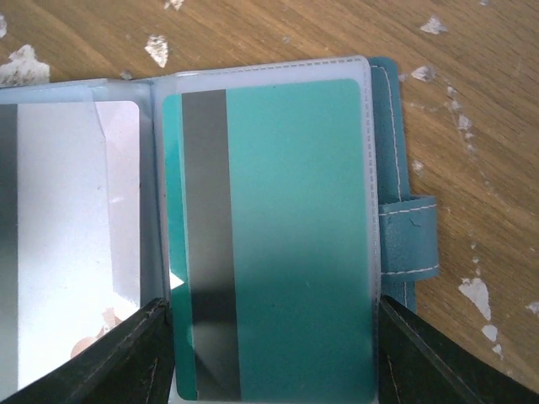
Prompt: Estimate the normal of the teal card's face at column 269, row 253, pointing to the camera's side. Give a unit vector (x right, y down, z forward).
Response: (-0.10, -0.01, -1.00)

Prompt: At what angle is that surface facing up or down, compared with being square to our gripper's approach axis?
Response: Up by 27°.

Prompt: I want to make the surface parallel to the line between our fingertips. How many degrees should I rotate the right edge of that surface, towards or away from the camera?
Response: Turn it away from the camera by 5°.

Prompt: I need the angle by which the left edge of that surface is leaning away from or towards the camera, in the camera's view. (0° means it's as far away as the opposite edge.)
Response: Away from the camera by 6°.

